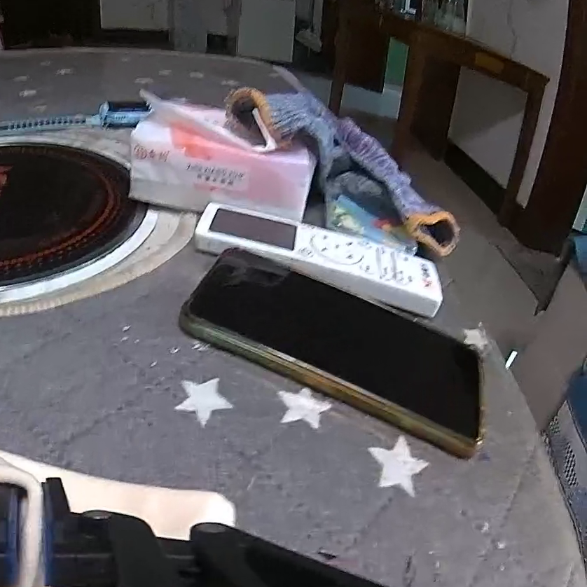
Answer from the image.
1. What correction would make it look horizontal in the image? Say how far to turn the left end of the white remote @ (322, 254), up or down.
Turn it down by 18°
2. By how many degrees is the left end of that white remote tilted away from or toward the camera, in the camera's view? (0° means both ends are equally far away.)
Toward by 2°
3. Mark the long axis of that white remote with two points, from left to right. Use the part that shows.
(198, 218) and (442, 297)
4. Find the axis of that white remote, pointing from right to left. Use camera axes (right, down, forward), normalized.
[-0.96, -0.29, 0.00]
